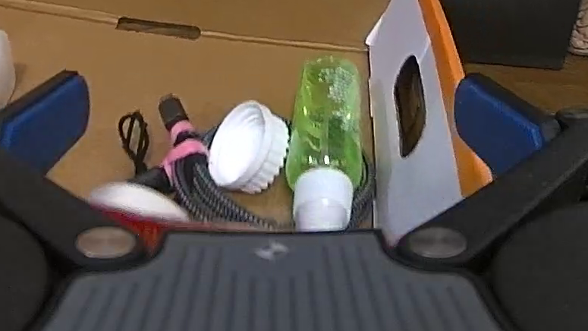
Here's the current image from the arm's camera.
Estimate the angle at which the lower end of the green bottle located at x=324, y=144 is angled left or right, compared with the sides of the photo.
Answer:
Left by 5 degrees.
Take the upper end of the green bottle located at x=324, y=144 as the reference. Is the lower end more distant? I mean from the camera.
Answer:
No.
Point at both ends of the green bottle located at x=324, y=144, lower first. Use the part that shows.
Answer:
x=316, y=232 and x=331, y=56
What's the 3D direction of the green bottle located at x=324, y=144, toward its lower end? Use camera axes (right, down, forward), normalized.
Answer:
[-0.10, 0.72, -0.69]
